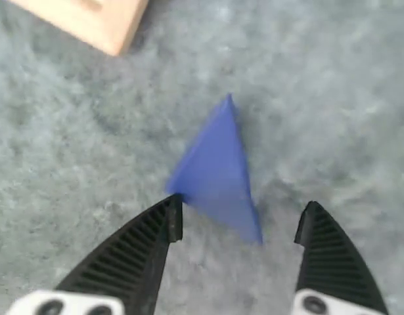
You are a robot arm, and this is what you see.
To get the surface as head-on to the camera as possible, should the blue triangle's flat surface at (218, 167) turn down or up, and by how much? Turn it 28 deg up.
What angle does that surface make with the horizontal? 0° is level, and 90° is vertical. 3 deg.
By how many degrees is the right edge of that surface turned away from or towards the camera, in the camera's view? 6 deg towards the camera.
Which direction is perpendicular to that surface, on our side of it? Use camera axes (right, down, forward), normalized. x=-0.14, y=0.44, z=-0.89
